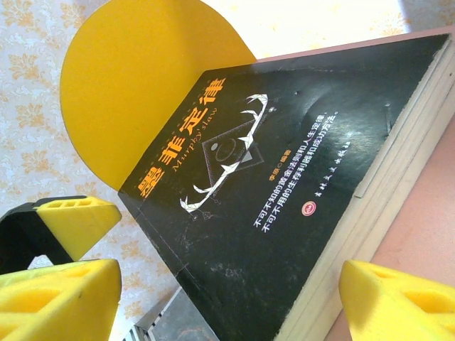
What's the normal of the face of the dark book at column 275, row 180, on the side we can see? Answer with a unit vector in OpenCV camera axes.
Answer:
[-0.65, -0.52, -0.55]
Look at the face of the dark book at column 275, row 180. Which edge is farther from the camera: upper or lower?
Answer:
the upper edge
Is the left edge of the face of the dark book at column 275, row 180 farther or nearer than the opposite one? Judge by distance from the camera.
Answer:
farther
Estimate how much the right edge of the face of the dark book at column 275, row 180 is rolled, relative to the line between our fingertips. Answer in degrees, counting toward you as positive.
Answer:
40
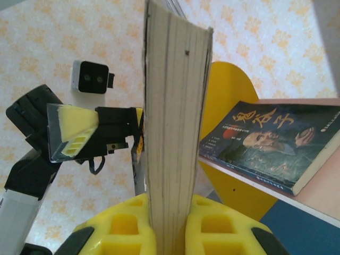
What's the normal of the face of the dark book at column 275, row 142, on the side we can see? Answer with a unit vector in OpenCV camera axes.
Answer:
[-0.55, -0.76, -0.34]
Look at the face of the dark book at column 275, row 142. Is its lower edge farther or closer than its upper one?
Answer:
closer
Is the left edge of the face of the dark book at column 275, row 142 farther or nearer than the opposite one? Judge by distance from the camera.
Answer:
farther
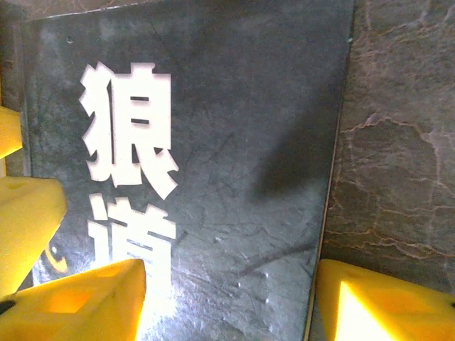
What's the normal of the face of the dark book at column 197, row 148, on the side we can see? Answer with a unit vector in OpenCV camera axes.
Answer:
[-0.38, 0.16, -0.91]
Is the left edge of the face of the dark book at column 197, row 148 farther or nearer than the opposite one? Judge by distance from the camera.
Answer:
farther
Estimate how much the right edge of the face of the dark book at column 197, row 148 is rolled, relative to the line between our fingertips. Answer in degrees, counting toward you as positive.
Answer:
22
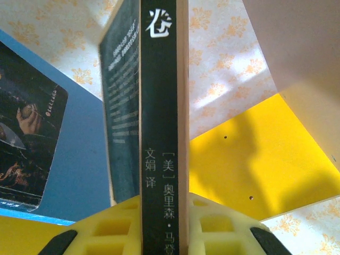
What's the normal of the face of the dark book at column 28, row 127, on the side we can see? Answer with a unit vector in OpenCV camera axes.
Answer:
[0.82, -0.45, -0.36]
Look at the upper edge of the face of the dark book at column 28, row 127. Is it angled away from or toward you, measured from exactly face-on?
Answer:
away from me
